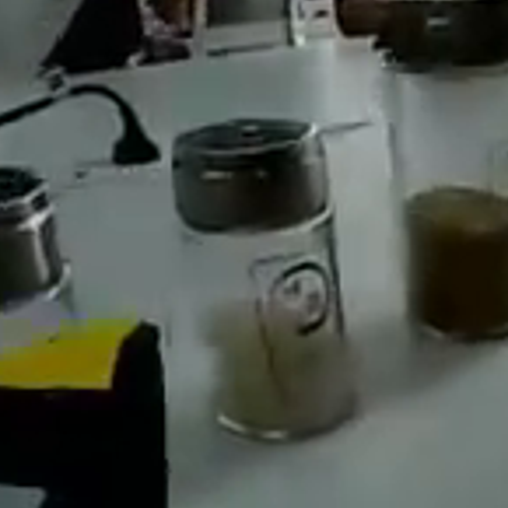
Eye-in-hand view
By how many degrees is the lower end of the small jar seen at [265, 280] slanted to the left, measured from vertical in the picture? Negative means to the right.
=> -8
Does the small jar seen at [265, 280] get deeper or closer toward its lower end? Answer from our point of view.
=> Deeper.
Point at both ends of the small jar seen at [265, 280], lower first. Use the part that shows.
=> [292, 439] and [247, 119]
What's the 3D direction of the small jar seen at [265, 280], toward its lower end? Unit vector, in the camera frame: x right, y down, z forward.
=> [0.10, 0.95, 0.31]
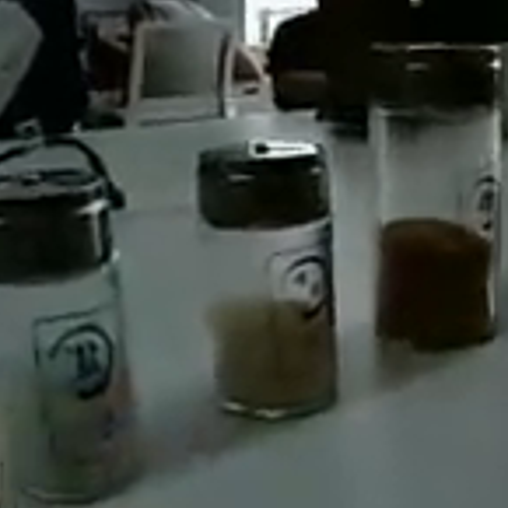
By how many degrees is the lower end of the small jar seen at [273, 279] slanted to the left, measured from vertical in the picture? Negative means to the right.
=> -6
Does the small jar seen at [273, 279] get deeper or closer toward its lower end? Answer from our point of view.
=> Deeper.
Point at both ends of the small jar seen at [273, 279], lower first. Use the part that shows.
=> [288, 416] and [261, 141]
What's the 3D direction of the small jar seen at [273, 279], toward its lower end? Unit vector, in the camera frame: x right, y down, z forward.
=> [0.09, 0.97, 0.23]
